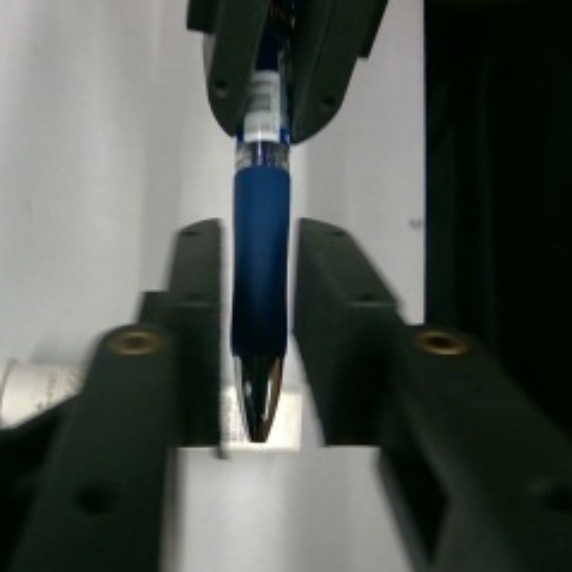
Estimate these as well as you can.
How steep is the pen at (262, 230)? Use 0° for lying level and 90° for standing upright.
1 degree
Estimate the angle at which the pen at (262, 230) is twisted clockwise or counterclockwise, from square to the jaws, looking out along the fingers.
Clockwise by 2 degrees
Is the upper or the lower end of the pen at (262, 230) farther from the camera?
Upper
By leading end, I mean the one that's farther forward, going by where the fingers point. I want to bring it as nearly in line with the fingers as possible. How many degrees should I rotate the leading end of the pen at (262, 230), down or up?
Turn it down by 63 degrees
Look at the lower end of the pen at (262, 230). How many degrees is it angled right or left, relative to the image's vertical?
Left by 1 degree
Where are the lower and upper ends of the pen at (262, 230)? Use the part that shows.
(257, 441) and (267, 1)
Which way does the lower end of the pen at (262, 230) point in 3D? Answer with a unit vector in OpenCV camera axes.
(-0.02, 0.99, -0.14)
